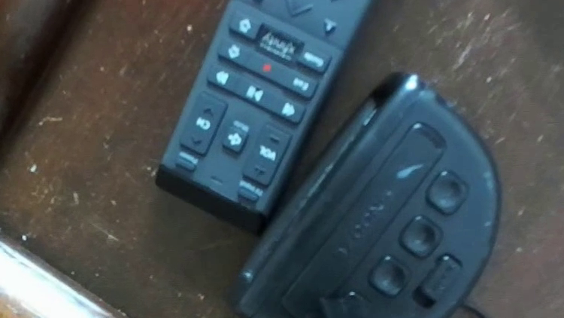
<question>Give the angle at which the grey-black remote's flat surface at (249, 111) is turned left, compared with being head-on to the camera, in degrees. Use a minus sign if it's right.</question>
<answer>6</answer>
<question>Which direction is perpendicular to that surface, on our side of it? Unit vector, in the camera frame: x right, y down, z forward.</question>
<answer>(-0.05, -0.04, -1.00)</answer>
